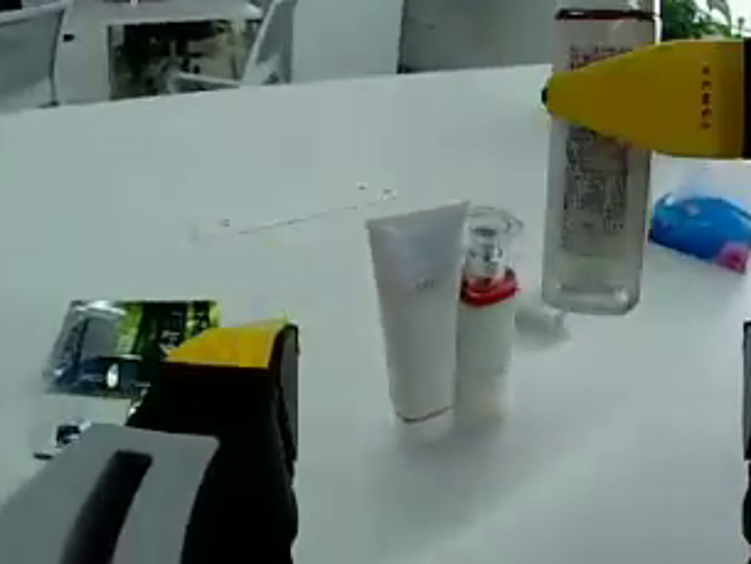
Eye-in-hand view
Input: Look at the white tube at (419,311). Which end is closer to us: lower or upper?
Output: upper
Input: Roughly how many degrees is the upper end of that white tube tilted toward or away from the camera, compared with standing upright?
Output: 1 deg away
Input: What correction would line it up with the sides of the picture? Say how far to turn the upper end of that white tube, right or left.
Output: turn it 2 deg right
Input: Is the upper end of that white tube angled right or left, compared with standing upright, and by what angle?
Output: 2 deg left
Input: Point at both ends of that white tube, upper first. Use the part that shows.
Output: (417,201) and (424,420)
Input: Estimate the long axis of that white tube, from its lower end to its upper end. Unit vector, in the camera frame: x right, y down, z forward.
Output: [-0.04, -0.83, -0.56]
